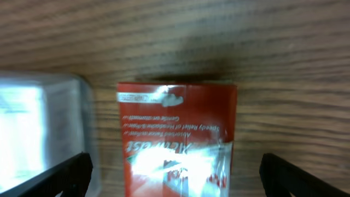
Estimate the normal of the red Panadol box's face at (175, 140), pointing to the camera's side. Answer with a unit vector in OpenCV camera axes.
x=-0.06, y=0.22, z=-0.97
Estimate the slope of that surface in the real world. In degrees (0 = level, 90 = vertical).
5°
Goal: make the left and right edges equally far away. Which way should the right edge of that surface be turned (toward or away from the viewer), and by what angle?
Turn it 4° away from the viewer
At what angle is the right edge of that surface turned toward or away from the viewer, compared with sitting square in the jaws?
4° toward
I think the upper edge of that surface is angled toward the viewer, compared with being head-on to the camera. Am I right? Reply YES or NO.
YES
